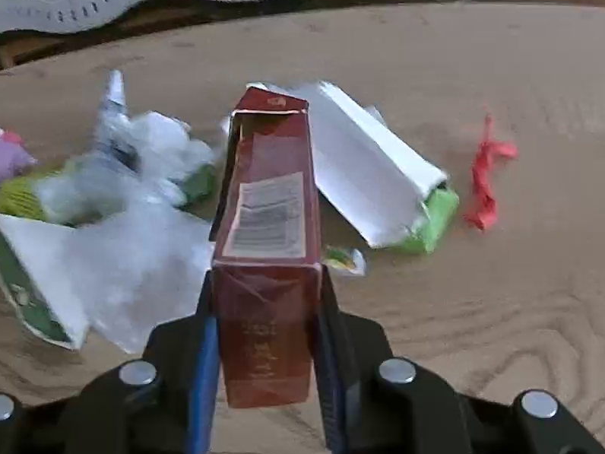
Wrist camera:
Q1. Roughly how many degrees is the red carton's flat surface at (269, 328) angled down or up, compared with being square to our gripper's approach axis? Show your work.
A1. Normal (right, down, forward): [0.04, 0.42, -0.91]
Fingers: [-0.07, -0.37, 0.93]
Result: down by 3 degrees

